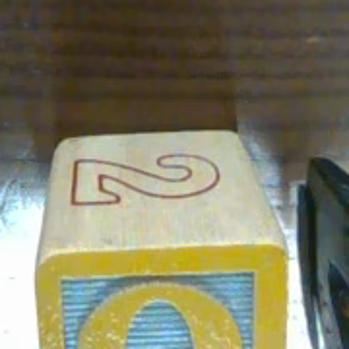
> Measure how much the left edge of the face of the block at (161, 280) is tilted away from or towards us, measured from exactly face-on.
Towards us by 6 degrees
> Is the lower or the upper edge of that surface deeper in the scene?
The lower edge
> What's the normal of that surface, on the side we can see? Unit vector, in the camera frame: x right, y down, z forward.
x=0.10, y=0.46, z=-0.88
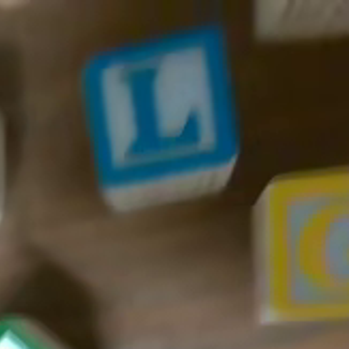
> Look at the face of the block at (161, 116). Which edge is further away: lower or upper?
The upper edge
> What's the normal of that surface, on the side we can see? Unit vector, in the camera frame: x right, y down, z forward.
x=-0.01, y=-0.21, z=-0.98
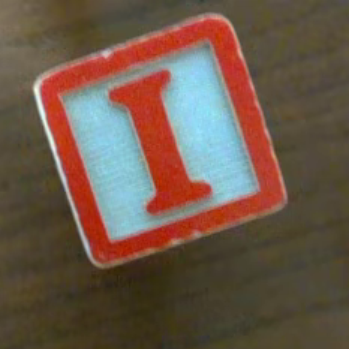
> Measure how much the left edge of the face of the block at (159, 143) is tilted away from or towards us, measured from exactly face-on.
Towards us by 7 degrees
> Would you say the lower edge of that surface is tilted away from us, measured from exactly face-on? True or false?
False
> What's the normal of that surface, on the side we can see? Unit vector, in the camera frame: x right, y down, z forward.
x=0.16, y=-0.15, z=-0.98
